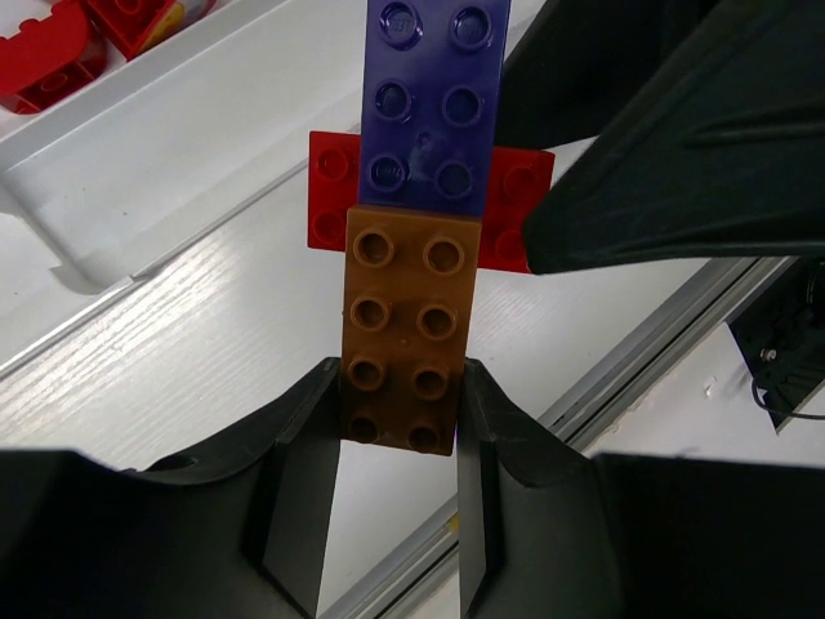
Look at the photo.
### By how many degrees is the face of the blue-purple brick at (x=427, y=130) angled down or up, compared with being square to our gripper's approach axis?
up by 34°

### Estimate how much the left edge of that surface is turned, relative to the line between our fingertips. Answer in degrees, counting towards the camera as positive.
-4

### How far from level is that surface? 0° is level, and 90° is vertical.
24°

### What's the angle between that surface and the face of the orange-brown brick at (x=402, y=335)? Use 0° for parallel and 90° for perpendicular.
1°

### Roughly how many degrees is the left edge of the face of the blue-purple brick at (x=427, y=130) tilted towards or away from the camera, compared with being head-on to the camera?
away by 3°

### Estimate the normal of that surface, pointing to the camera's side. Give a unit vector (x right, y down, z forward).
x=-0.08, y=0.28, z=-0.96

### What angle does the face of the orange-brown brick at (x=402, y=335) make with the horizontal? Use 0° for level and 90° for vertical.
24°

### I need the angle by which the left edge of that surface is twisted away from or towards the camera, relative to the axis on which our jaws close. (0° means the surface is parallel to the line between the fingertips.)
away by 4°

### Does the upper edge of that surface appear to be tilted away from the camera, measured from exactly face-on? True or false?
false

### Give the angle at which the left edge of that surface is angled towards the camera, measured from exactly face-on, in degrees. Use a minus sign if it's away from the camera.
-5

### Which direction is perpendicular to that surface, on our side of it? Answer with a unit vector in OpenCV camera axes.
x=-0.07, y=0.30, z=-0.95

